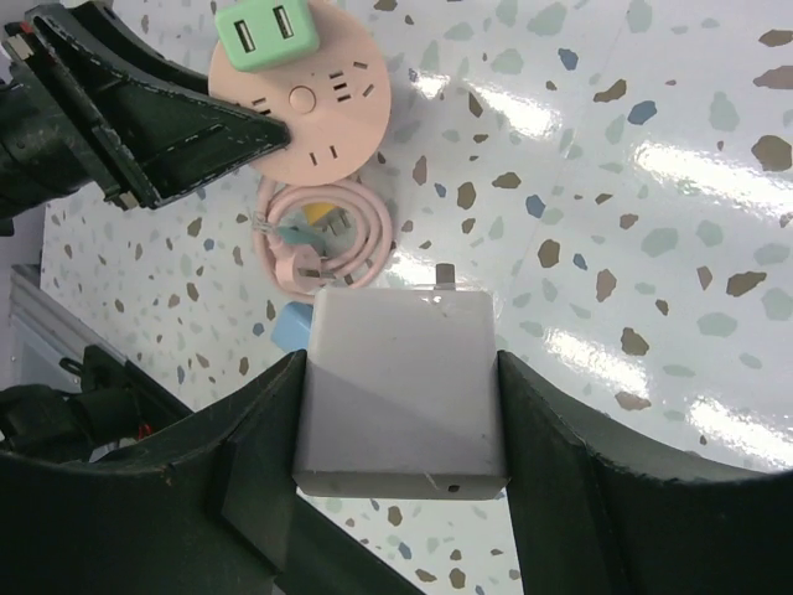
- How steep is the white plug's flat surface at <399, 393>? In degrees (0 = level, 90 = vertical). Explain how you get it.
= Normal (right, down, forward): (-0.03, -0.49, -0.87)
Up: (-0.50, 0.14, -0.86)
Result: 46°
